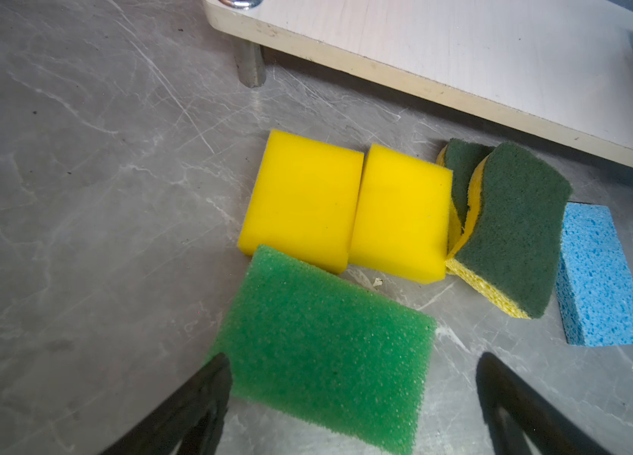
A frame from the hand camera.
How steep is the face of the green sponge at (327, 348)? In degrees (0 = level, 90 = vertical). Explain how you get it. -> Normal (right, down, forward): x=0.08, y=-0.29, z=-0.95
Up: x=0.08, y=-0.30, z=-0.95
Result: 1 degree
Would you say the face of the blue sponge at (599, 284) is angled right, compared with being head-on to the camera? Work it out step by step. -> Normal (right, down, forward): x=0.09, y=-0.31, z=-0.95
Result: yes
